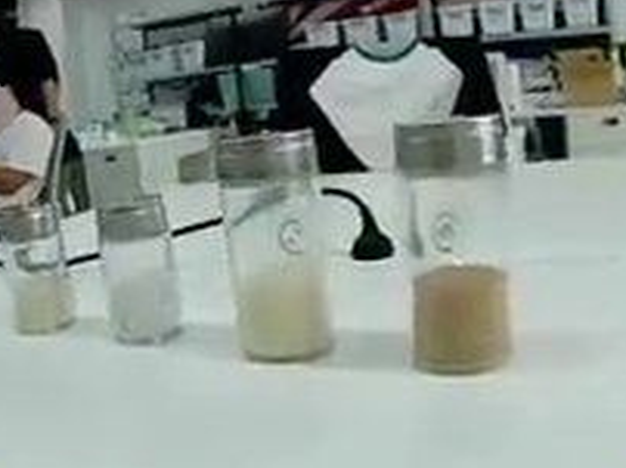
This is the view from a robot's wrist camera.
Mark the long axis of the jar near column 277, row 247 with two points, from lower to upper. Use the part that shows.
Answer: column 291, row 360 and column 262, row 133
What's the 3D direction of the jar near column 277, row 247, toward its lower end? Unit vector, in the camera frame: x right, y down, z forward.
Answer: [0.11, 0.98, 0.19]
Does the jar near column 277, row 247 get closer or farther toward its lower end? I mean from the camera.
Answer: Farther.
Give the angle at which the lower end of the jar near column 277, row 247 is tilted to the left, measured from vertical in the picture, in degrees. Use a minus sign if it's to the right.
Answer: -7
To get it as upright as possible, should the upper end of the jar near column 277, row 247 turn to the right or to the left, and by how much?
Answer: Turn it 1 degree right.
